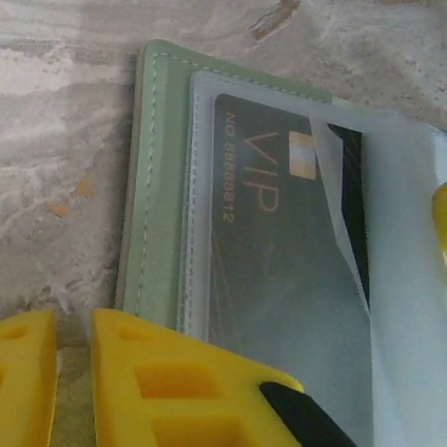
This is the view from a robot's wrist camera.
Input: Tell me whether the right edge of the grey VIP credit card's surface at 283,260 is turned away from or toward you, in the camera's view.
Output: Away.
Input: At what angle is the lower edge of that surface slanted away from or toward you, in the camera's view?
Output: Toward by 2°.
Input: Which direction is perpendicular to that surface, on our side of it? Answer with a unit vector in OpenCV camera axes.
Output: (0.60, -0.08, -0.80)
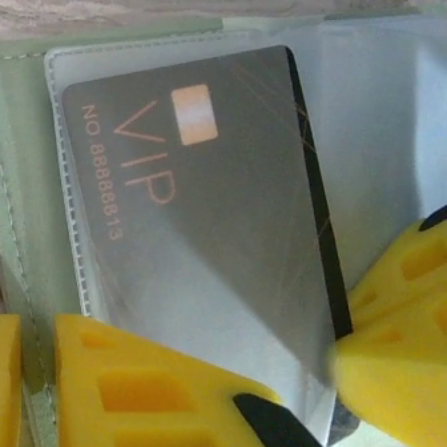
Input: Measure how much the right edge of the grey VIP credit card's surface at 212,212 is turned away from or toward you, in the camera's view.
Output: Away by 34°.
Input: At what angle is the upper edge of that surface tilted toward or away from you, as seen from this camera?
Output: Toward by 1°.
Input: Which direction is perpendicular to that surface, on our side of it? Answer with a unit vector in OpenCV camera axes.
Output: (0.58, 0.03, -0.82)
